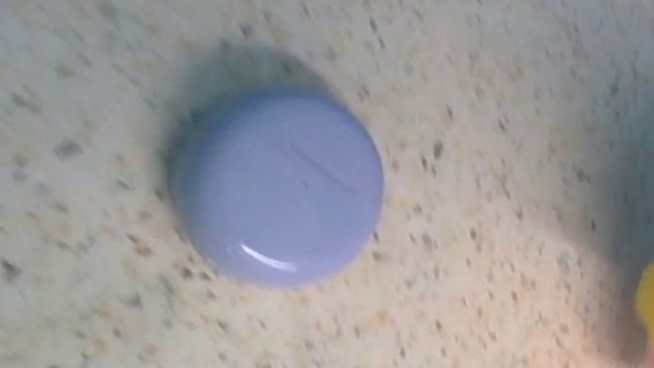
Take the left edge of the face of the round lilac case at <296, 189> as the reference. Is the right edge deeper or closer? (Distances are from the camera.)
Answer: deeper
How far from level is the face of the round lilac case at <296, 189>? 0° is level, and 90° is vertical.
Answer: 0°
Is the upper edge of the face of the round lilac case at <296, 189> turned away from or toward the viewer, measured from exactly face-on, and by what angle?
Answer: 2° away
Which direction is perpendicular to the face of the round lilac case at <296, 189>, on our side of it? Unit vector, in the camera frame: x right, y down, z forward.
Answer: [0.42, -0.04, -0.91]
